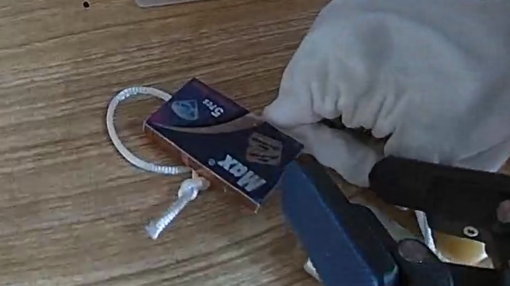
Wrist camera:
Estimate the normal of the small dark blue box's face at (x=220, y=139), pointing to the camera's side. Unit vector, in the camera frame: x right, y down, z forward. (0.11, -0.58, -0.81)
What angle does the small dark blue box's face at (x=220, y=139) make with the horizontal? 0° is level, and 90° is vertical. 11 degrees
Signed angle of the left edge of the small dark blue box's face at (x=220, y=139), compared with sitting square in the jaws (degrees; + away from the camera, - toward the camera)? 8
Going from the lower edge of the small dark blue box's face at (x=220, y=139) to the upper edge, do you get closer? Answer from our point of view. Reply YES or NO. NO
